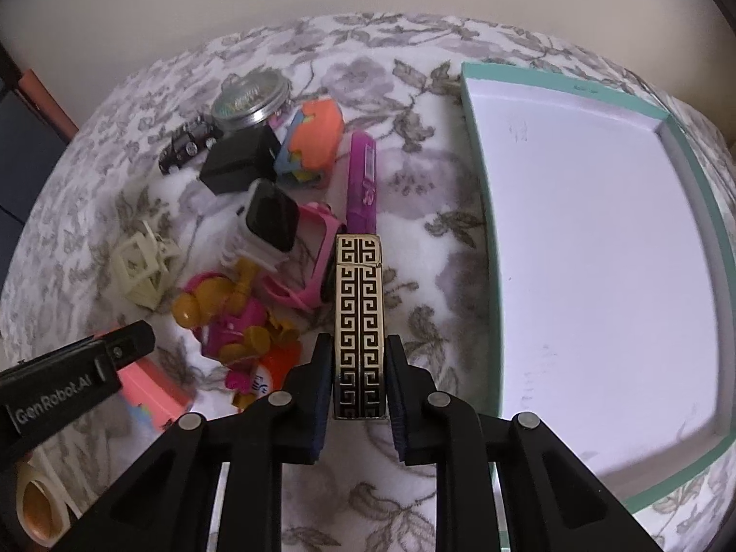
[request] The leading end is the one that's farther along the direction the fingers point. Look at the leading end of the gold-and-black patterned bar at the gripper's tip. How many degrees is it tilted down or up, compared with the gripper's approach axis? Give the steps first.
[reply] Ends: upper (360,234); lower (360,419)
Axis, lower to upper (right, down, forward): [-0.01, -0.91, 0.42]
Fingers: [-0.04, -0.29, 0.95]
Result: up by 48 deg
